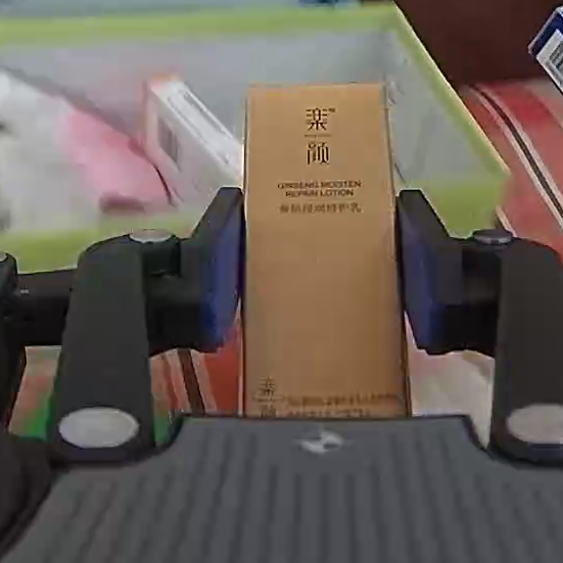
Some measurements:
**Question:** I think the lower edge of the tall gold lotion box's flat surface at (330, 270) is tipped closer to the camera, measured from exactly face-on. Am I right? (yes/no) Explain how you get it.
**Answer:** Normal (right, down, forward): x=-0.07, y=-0.33, z=-0.94
Result: Yes.

